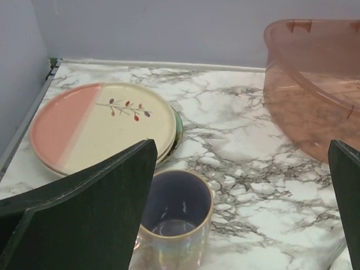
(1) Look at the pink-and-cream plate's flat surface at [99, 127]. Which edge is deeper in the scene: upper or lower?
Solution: Upper
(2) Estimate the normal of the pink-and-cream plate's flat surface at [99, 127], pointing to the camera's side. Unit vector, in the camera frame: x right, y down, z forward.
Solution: x=0.02, y=-0.65, z=-0.76
